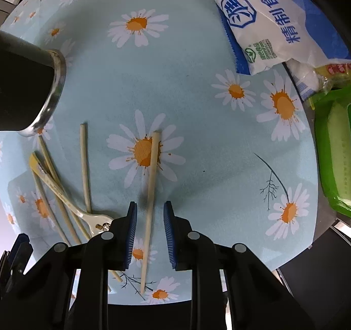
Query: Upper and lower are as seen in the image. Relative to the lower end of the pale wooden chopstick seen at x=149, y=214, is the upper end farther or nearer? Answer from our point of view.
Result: nearer
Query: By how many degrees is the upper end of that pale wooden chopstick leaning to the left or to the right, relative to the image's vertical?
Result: right by 5 degrees
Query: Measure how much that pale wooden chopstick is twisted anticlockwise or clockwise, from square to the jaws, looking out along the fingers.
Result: clockwise by 4 degrees
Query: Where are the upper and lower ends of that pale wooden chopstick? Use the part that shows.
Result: x=156, y=131 and x=141, y=294
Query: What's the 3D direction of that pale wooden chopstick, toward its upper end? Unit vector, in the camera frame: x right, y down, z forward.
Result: [0.10, -0.99, -0.13]
